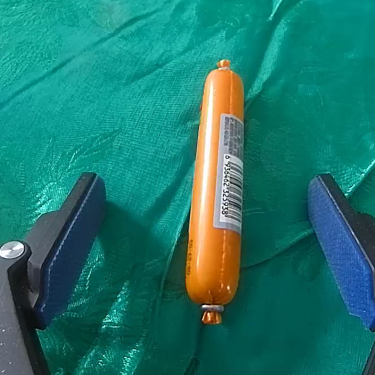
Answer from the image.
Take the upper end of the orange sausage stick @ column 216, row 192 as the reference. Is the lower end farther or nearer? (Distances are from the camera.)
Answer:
Nearer
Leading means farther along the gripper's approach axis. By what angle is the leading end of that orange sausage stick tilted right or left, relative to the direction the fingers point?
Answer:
Right by 5°
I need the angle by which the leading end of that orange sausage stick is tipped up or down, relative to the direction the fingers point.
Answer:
Up by 34°
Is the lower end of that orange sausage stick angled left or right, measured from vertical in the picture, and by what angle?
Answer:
Left by 3°
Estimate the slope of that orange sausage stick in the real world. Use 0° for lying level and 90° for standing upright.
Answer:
2°
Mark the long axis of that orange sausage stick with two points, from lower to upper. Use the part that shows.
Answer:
column 208, row 324 and column 223, row 59
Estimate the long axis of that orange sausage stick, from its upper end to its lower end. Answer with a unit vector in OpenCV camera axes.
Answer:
x=-0.09, y=0.90, z=-0.42
